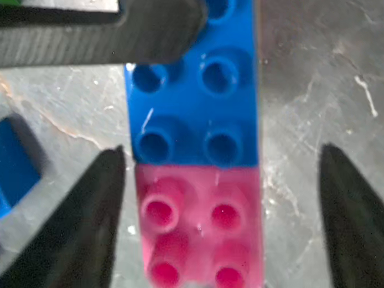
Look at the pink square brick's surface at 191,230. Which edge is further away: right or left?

the left edge

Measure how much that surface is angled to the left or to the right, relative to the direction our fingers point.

to the left by 6 degrees

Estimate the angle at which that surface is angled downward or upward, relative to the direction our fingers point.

upward by 20 degrees

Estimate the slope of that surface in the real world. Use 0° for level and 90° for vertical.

5 degrees

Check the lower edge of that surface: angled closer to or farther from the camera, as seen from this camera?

farther from the camera

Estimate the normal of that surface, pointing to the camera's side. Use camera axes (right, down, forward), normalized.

[-0.18, 0.52, -0.84]

